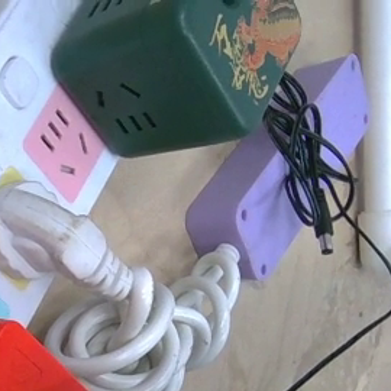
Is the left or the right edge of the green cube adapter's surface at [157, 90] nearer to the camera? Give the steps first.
Normal (right, down, forward): [-0.33, 0.74, -0.59]
Result: the right edge
